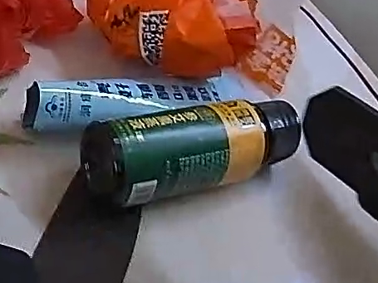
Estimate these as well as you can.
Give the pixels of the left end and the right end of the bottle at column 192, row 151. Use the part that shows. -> column 83, row 175 and column 300, row 122
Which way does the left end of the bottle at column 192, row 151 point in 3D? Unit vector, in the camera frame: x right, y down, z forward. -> x=-0.82, y=0.17, z=-0.55
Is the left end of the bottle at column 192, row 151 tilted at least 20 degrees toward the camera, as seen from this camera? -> yes
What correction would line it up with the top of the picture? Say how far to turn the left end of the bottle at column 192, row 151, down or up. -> turn it 14 degrees up
